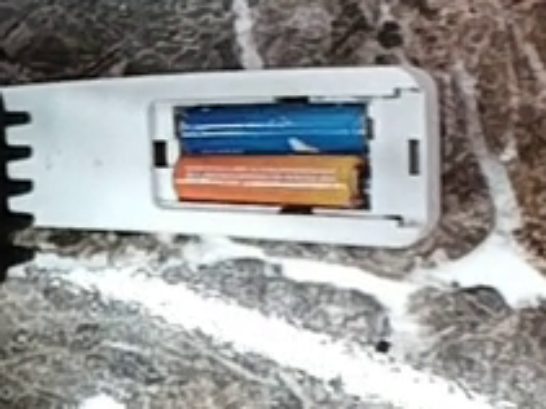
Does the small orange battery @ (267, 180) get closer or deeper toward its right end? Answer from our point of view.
closer
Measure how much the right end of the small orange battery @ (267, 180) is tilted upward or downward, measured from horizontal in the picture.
down by 1°
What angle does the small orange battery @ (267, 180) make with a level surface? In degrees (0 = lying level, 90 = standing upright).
1°
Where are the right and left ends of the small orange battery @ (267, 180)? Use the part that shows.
(361, 182) and (174, 179)
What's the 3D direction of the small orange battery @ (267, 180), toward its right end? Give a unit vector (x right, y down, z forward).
(0.93, 0.02, -0.36)
